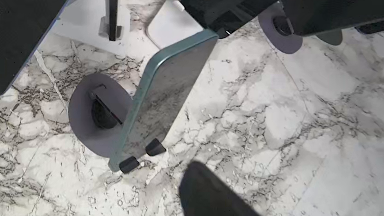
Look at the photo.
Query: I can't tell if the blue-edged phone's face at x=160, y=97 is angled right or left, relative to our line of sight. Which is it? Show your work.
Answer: Normal (right, down, forward): (0.69, 0.68, -0.23)
Result: Right
